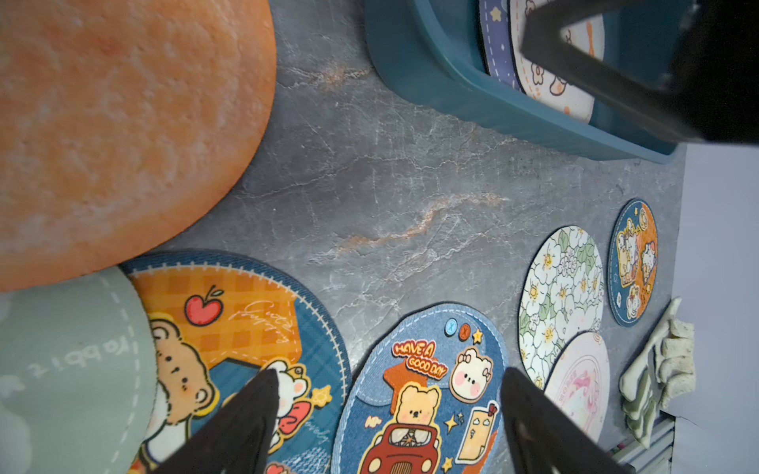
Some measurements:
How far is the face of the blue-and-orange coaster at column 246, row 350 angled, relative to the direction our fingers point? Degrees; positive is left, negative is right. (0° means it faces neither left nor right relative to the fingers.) -29
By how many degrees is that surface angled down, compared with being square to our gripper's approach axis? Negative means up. -23
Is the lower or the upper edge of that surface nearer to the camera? The upper edge
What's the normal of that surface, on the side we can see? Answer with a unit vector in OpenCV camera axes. [0.45, 0.07, -0.89]
